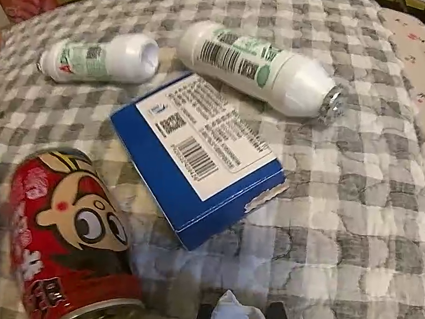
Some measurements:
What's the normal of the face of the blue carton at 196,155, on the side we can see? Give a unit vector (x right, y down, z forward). [-0.16, -0.57, -0.80]
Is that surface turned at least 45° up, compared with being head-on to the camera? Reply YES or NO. NO
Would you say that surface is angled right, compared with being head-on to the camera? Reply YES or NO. NO
